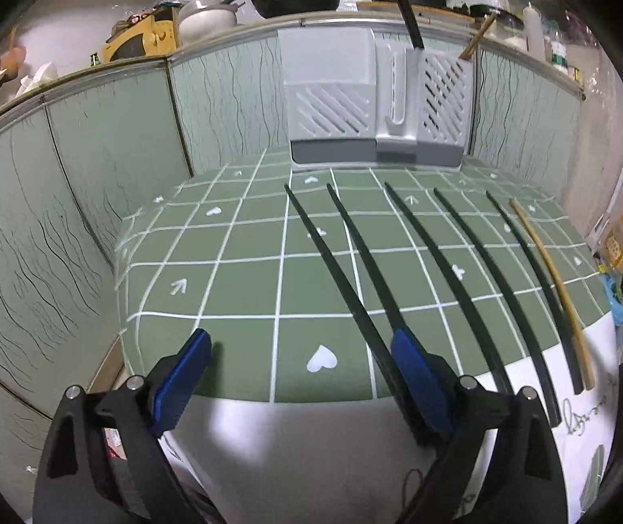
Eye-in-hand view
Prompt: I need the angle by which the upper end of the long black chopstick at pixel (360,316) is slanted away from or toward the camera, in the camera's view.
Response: 43 deg away from the camera

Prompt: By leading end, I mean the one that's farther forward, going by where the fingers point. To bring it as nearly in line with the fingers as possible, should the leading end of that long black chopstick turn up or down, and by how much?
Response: turn it 27 deg down

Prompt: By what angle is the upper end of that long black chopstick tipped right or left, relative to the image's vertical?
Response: 29 deg left

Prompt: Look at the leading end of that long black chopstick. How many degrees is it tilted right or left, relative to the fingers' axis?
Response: 18 deg left

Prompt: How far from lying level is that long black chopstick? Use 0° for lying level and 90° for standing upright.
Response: 1 deg

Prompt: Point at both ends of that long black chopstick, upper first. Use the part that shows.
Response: (284,184) and (428,448)

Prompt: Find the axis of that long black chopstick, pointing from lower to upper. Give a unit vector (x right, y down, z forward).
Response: [-0.31, -0.64, 0.70]

